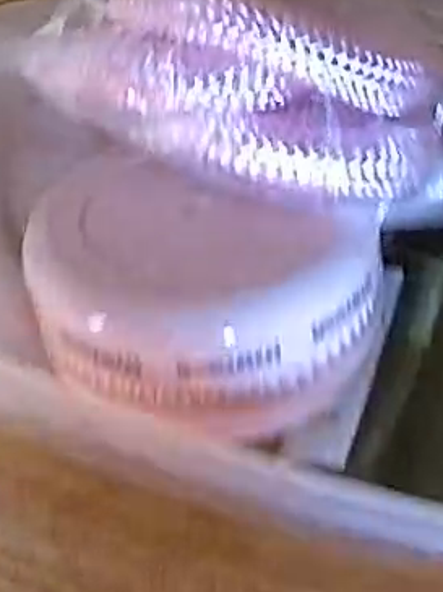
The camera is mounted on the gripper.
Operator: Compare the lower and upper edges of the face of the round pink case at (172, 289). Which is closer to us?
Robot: The lower edge
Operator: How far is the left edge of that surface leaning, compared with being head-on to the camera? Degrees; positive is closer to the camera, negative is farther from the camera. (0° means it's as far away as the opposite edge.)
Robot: -14
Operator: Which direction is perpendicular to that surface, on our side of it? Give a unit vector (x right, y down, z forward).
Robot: (-0.18, -0.44, -0.88)
